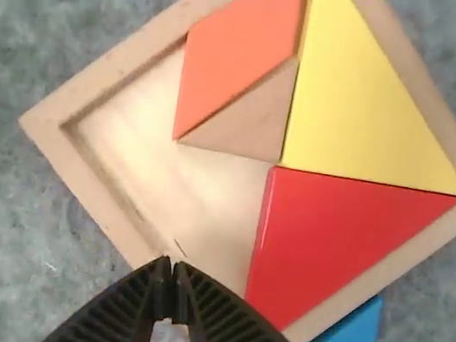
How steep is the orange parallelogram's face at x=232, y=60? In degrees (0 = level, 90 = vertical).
3 degrees
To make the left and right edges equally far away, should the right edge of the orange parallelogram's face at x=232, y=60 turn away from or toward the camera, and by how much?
turn it 6 degrees toward the camera
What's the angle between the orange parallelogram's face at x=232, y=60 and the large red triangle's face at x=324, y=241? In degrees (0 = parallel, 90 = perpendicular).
4 degrees
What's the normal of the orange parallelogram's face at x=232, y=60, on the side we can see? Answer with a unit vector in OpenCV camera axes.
[0.09, -0.02, -1.00]
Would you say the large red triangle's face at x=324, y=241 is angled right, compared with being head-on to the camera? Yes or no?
yes
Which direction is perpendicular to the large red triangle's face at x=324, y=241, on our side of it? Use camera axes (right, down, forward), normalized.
[0.15, 0.02, -0.99]
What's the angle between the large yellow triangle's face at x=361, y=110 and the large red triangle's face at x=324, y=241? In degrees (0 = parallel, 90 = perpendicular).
2 degrees
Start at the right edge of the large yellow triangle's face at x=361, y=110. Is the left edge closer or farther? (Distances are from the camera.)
closer
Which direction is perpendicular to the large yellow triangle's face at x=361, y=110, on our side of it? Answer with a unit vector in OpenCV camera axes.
[0.16, -0.01, -0.99]
